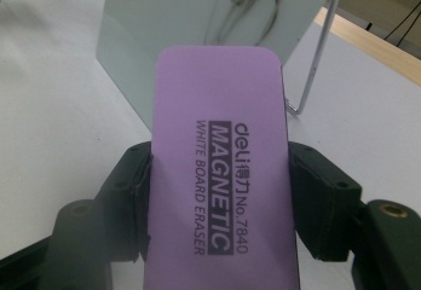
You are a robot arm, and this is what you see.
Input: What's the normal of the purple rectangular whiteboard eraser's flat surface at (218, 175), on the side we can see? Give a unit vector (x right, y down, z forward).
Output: [0.02, -0.22, -0.98]
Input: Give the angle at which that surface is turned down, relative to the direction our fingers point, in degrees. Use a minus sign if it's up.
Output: -30
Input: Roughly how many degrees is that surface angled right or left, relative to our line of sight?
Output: Right by 3°
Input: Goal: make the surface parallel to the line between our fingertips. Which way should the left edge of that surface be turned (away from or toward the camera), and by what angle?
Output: Turn it toward the camera by 3°
